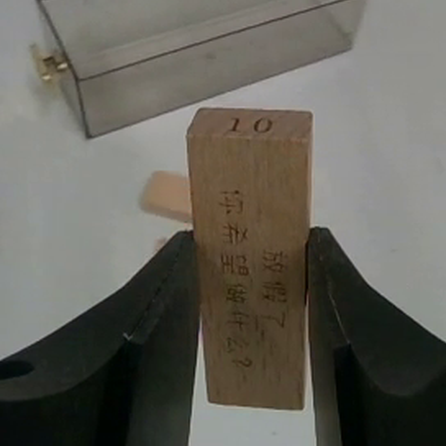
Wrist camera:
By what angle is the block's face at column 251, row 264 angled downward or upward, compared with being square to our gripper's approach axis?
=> 23° up
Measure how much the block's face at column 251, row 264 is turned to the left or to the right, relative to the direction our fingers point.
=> 6° left
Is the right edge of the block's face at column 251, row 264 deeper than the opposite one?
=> no
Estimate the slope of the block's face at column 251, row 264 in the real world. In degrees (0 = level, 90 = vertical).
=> 63°
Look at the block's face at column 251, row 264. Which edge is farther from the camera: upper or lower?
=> lower
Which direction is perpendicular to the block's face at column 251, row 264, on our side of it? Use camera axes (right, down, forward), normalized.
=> (-0.17, 0.53, -0.83)
